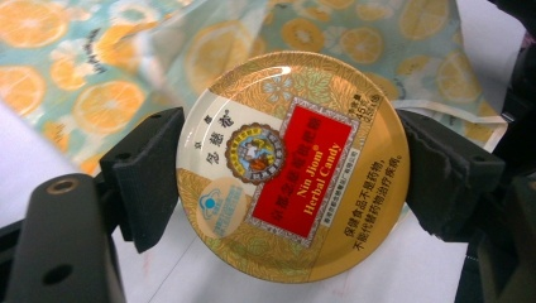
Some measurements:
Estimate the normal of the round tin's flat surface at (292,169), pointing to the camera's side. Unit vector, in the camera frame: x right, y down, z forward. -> [0.00, 0.02, -1.00]
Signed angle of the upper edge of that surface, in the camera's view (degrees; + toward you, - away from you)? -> 5
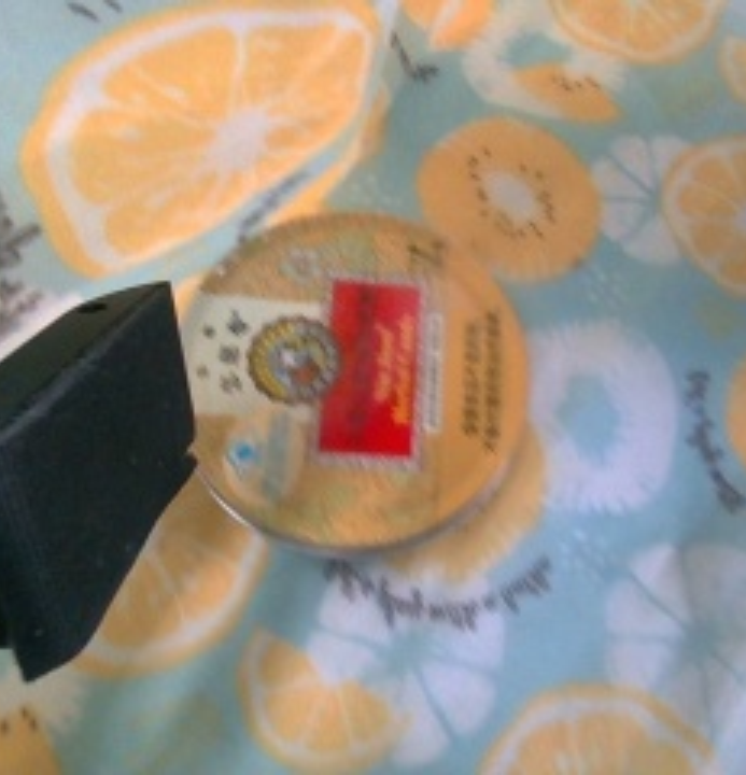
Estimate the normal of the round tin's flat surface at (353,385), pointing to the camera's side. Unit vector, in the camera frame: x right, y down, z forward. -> [0.05, -0.34, -0.94]
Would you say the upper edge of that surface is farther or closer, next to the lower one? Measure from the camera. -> Farther
